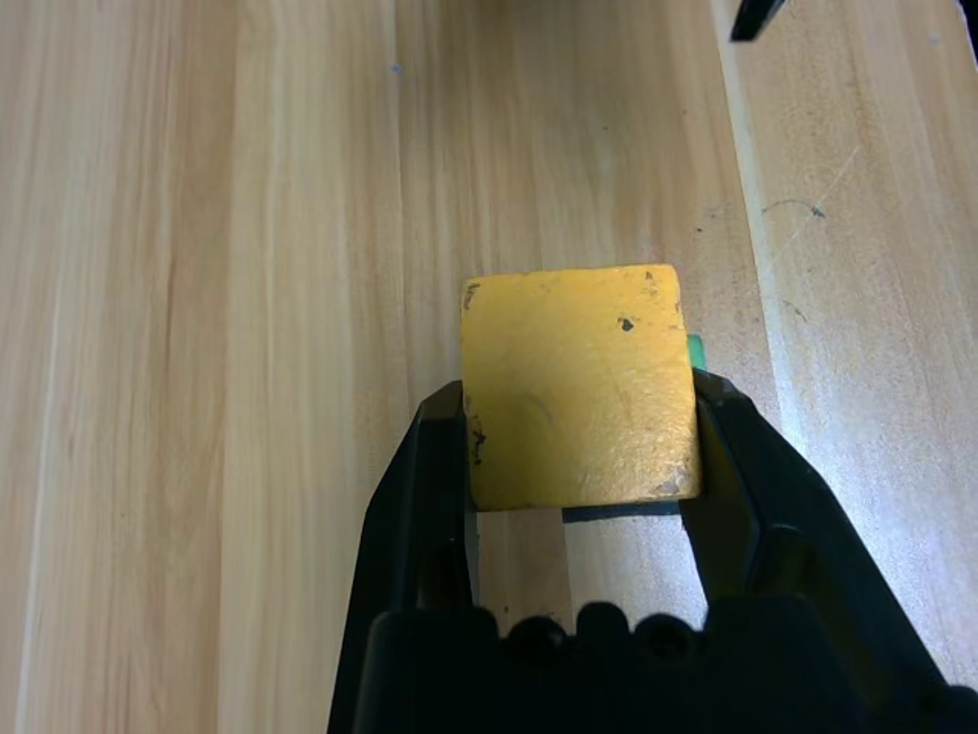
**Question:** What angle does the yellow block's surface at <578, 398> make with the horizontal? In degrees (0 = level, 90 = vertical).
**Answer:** 4 degrees.

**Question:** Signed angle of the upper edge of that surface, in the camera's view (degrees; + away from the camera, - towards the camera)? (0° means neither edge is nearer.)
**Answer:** 8

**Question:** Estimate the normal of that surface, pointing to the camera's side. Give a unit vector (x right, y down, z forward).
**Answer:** (-0.08, -0.19, -0.98)

